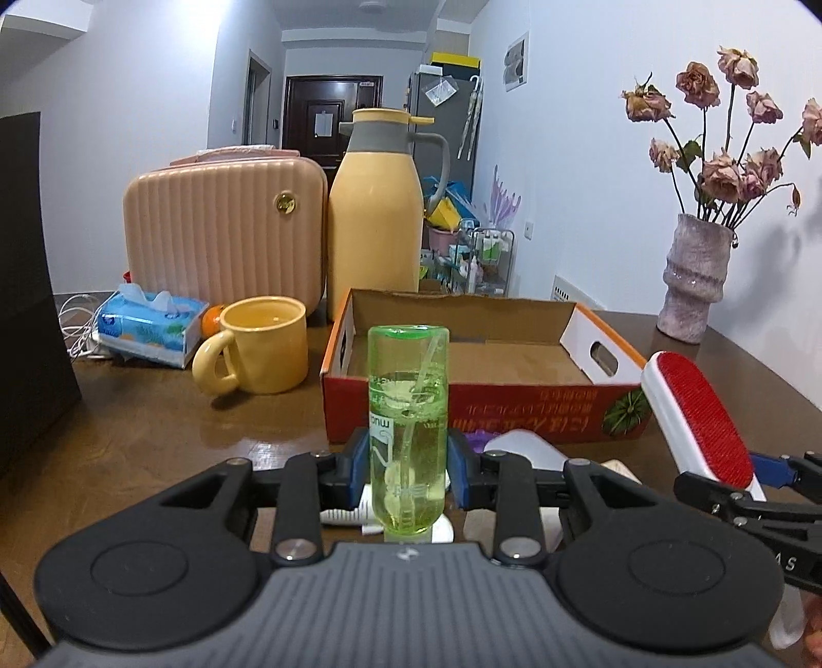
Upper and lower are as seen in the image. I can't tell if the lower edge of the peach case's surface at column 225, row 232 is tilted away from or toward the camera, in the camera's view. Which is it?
Away.

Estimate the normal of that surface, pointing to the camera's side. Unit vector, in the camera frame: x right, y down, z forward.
(0.15, 0.42, -0.90)

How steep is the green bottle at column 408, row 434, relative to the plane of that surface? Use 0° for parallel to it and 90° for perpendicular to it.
22 degrees.

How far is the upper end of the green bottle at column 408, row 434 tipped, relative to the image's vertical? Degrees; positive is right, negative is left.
0

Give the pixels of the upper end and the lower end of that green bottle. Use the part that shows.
column 408, row 325 and column 408, row 541

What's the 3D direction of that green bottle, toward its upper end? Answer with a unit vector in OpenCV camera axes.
(0.00, -1.00, -0.05)

